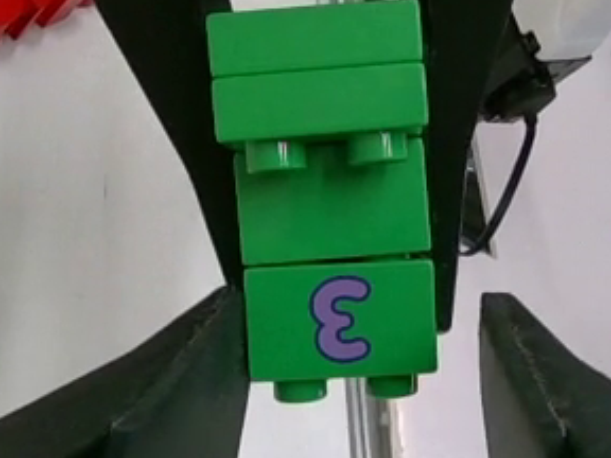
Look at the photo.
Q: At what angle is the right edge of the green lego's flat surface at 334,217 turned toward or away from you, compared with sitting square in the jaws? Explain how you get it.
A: Normal (right, down, forward): x=-0.09, y=0.13, z=-0.99
Line between the fingertips: x=0.99, y=0.00, z=-0.11
Result: away by 1°
